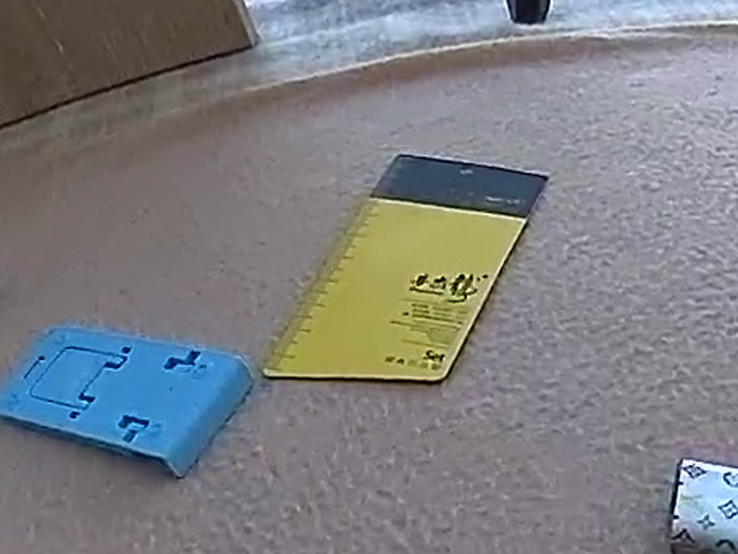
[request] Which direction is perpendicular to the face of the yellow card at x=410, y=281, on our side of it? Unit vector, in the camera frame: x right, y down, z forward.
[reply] x=-0.25, y=-0.73, z=-0.63
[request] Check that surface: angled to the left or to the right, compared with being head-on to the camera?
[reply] left
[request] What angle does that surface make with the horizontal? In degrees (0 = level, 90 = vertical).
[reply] 0°
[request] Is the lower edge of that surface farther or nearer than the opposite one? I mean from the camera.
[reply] nearer
